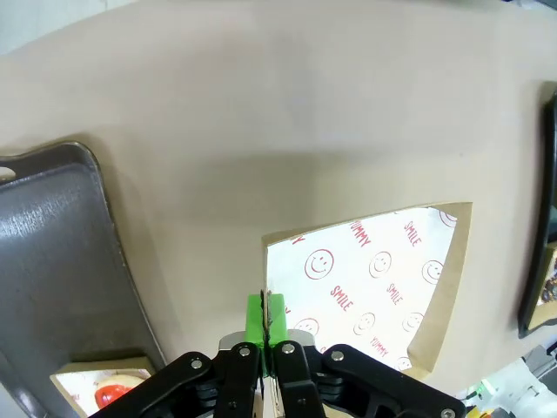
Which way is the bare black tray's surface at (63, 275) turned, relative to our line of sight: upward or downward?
Down

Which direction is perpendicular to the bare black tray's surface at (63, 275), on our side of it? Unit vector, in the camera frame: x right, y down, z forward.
[0.14, 0.29, -0.95]

